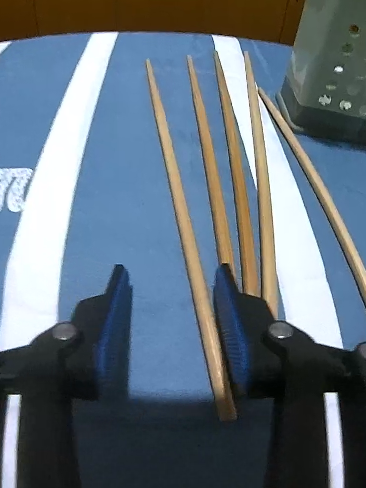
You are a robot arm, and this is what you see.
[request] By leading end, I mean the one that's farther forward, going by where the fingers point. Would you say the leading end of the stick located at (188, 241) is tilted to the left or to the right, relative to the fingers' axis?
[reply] left
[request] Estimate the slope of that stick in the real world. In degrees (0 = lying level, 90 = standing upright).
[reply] 1 deg
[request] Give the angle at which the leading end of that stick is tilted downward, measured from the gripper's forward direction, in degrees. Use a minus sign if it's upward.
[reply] -37
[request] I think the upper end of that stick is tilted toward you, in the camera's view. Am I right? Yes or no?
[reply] no
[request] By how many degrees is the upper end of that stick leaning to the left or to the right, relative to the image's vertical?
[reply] 13 deg left
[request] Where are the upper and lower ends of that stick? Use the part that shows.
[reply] (147, 59) and (227, 421)
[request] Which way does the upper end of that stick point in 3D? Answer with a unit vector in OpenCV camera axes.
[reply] [-0.18, -0.86, 0.47]
